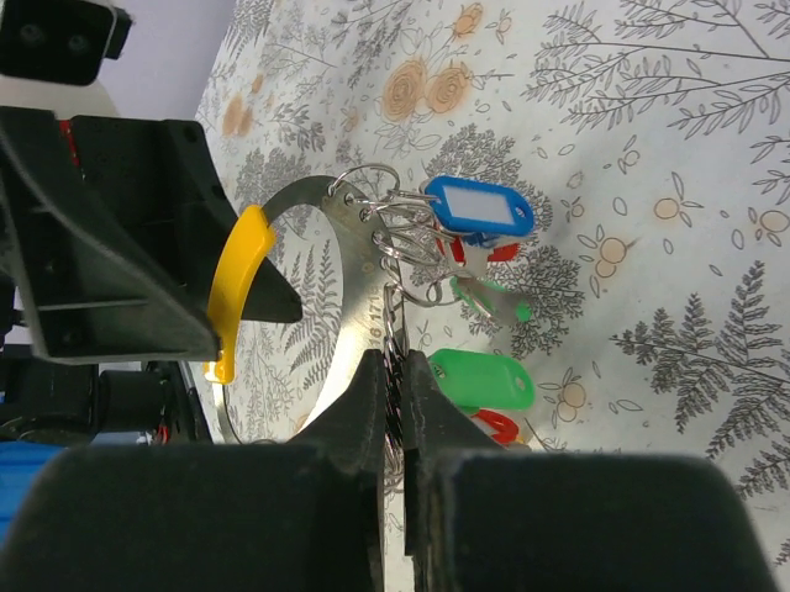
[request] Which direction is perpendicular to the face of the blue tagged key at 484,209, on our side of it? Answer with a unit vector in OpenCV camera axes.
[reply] (0.48, -0.49, -0.73)
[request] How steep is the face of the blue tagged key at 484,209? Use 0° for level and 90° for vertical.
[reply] 78°.
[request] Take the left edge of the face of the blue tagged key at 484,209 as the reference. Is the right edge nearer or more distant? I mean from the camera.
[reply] More distant.
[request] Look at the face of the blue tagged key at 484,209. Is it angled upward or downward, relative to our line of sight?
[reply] Up.
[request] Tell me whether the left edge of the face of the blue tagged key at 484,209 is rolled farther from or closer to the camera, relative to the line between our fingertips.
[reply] Closer.
